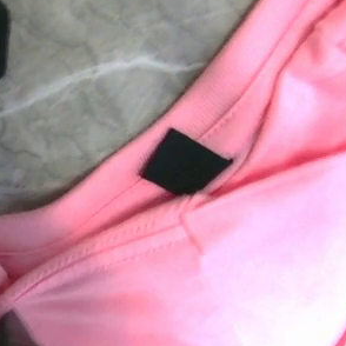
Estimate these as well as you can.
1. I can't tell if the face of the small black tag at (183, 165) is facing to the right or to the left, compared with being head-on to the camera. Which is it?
right
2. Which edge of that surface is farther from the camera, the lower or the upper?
lower
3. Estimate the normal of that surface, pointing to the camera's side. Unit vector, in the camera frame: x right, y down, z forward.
[0.36, 0.35, -0.86]
